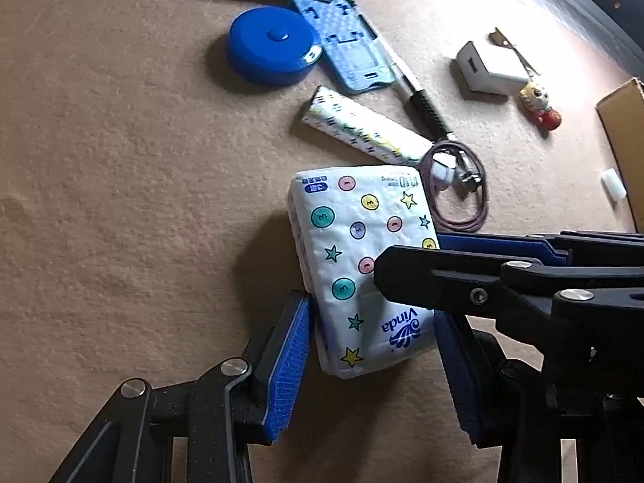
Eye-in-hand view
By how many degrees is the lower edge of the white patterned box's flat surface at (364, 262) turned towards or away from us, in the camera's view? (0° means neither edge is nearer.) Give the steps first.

Normal (right, down, forward): [0.26, -0.17, -0.95]
Result: Towards by 7 degrees

